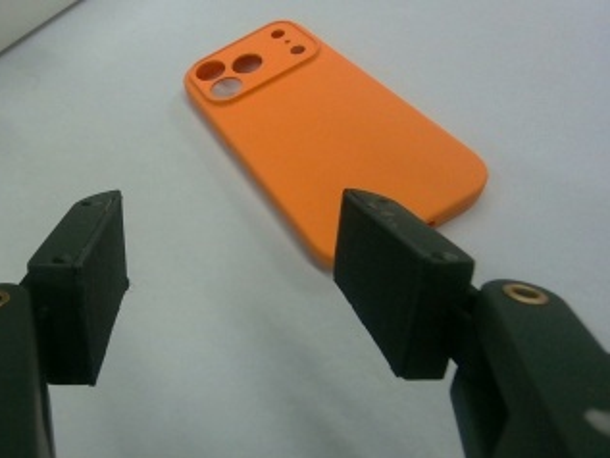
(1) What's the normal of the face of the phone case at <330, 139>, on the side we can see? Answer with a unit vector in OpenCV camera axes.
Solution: (-0.04, -0.53, -0.85)
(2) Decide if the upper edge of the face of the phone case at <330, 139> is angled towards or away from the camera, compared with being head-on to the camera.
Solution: away from the camera
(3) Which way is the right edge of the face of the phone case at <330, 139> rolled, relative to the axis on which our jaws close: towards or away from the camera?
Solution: towards the camera
